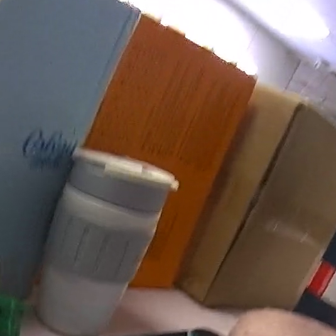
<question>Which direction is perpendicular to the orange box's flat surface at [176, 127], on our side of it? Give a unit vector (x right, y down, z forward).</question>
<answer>x=0.62, y=0.28, z=-0.74</answer>
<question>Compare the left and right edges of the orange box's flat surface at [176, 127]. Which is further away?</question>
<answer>Right</answer>
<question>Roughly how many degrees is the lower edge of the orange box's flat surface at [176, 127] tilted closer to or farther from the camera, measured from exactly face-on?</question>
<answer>Farther by 16 degrees</answer>
